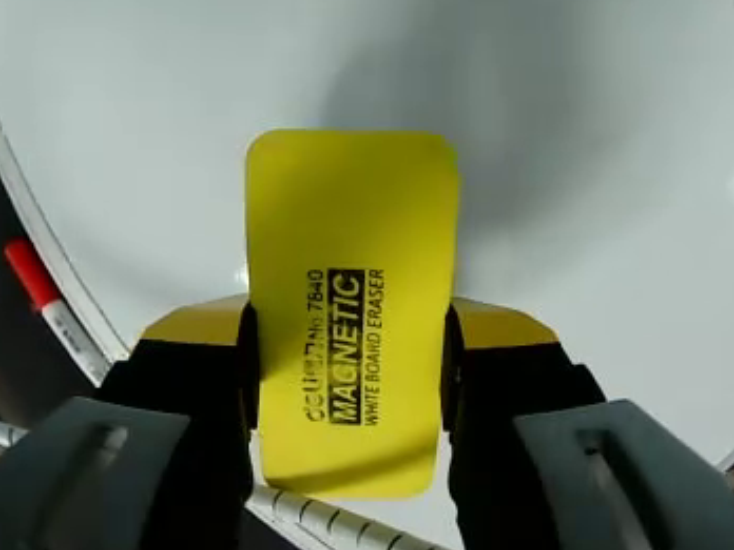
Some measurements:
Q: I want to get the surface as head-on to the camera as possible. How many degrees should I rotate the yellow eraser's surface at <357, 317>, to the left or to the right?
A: turn it 1 deg left
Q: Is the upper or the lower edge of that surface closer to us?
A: upper
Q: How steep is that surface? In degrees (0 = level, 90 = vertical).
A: 8 deg
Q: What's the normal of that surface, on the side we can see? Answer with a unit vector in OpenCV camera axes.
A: (0.03, 0.26, -0.97)
